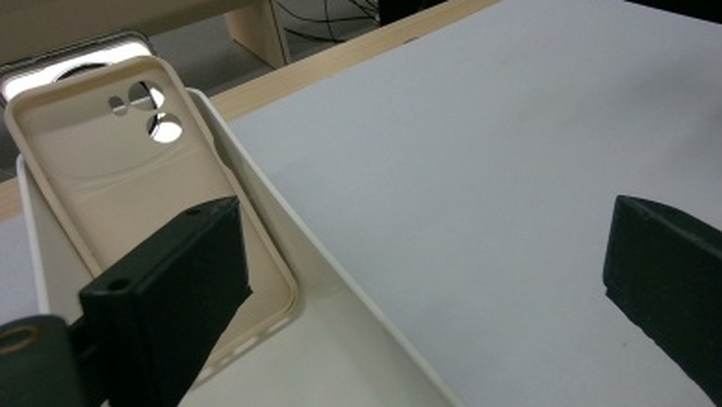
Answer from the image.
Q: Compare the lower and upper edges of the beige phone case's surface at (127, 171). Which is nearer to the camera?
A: lower
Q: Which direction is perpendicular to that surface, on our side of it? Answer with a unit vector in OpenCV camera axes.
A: x=0.27, y=-0.14, z=-0.95
